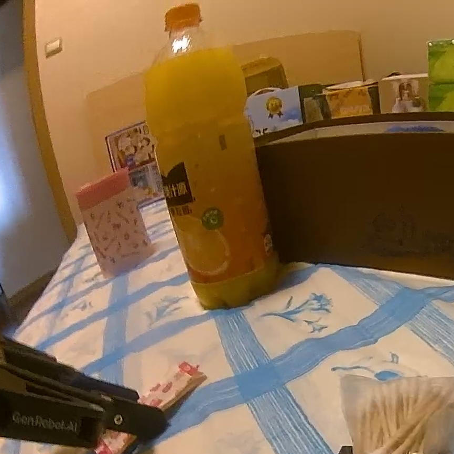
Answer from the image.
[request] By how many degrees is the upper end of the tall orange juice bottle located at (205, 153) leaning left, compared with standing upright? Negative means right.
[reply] -2
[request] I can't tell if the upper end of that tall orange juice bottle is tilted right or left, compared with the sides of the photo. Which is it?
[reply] Left.
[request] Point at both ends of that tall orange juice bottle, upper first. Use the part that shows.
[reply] (185, 3) and (242, 304)
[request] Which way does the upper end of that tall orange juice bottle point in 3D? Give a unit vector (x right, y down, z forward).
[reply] x=-0.26, y=-0.95, z=-0.16
